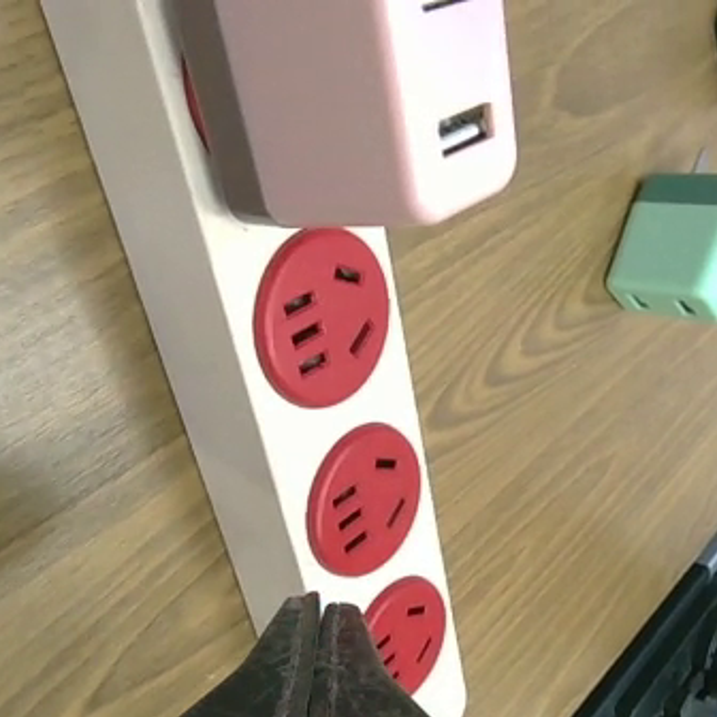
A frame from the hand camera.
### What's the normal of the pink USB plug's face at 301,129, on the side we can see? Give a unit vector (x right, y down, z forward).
[-0.65, 0.42, -0.63]

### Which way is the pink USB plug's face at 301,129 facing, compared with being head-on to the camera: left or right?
Left.

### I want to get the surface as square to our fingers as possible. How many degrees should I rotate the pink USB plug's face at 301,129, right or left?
Turn it right by 41°.

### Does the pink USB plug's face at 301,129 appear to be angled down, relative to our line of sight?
Yes.

